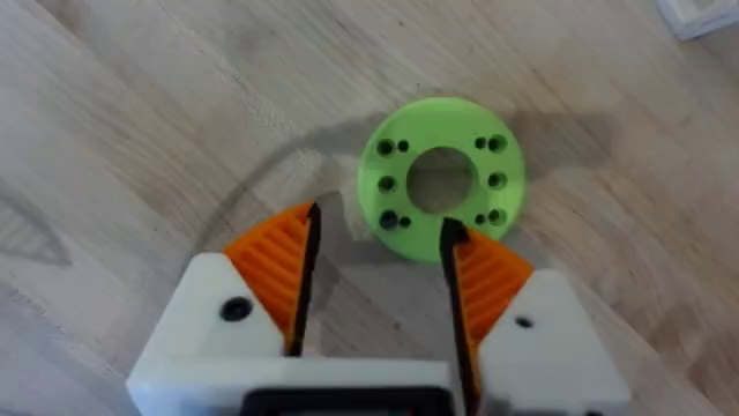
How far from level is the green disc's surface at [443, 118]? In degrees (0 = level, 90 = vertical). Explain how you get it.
Normal (right, down, forward): x=-0.03, y=0.13, z=-0.99
Up: x=-0.01, y=0.13, z=-0.99
Result: 1 deg
